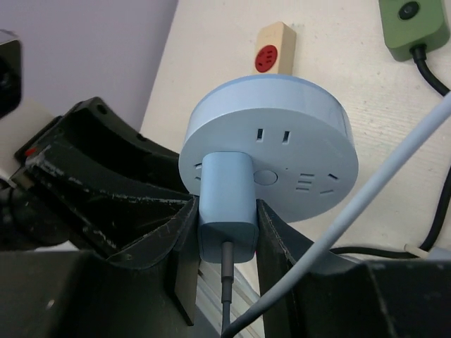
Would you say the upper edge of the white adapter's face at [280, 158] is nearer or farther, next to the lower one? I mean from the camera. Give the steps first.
Normal (right, down, forward): (-0.08, 0.74, -0.67)
Result: Nearer
